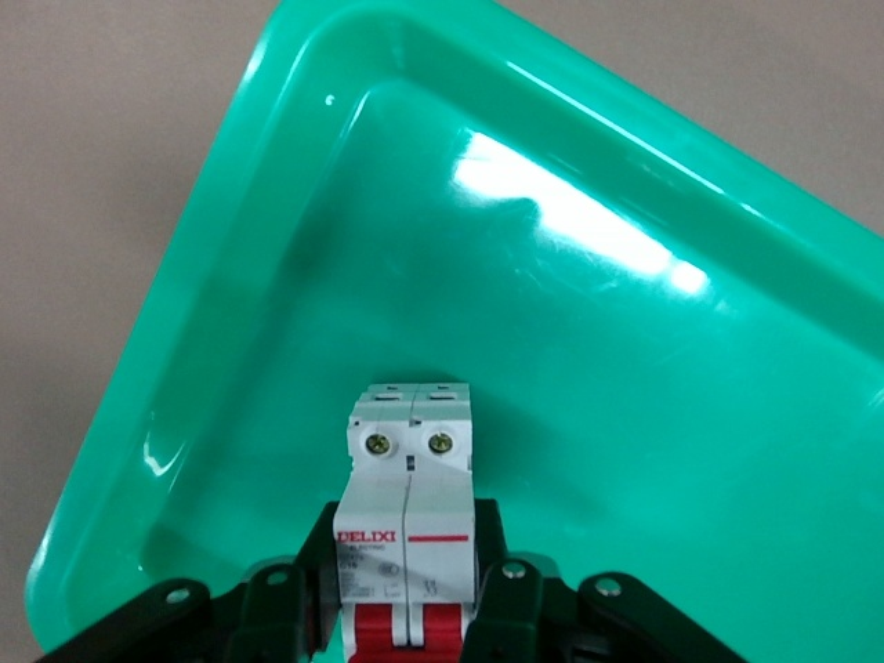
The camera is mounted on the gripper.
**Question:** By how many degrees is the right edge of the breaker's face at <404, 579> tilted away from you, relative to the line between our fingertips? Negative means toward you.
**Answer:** -1

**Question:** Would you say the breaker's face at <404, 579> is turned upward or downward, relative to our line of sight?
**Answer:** Down.

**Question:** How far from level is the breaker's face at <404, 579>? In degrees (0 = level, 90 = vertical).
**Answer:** 8°.

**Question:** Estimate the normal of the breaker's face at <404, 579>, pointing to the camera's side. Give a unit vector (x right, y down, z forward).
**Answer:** x=-0.02, y=0.07, z=-1.00

